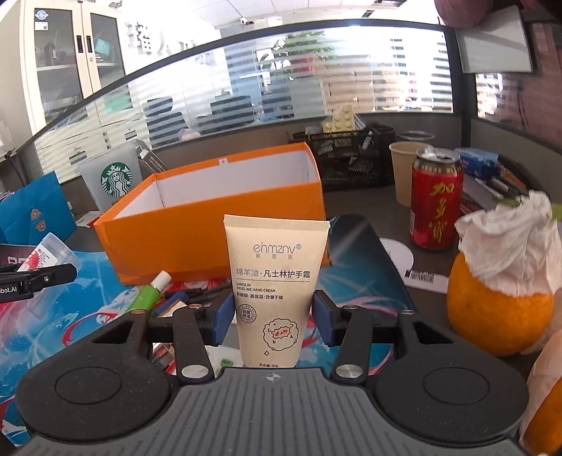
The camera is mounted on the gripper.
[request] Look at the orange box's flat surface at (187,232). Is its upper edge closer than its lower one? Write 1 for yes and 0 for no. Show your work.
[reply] Normal (right, down, forward): [-0.02, 0.46, -0.89]
Result: 1
